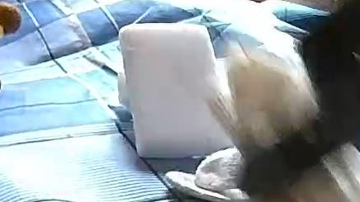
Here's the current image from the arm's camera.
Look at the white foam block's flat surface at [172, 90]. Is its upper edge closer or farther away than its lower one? farther away
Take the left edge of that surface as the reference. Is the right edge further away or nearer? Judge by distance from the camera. further away
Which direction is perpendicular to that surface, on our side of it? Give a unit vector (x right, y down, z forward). (0.15, -0.52, -0.84)
